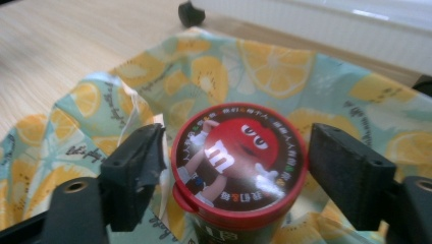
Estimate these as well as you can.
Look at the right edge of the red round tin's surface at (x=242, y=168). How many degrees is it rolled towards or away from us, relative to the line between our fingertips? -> Towards by 5 degrees.
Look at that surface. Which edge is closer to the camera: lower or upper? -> Lower.
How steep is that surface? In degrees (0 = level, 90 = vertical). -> 5 degrees.
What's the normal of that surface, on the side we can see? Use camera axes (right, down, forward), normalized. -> (-0.07, -0.58, -0.81)
